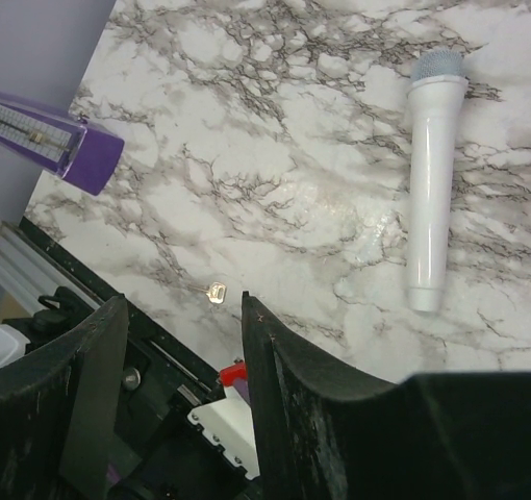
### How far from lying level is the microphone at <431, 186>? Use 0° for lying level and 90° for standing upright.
4°.

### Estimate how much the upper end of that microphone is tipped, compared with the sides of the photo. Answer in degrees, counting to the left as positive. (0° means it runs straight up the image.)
-3

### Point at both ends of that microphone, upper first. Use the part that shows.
<437, 50> and <425, 311>

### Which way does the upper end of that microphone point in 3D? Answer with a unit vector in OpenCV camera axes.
(0.05, -1.00, 0.02)

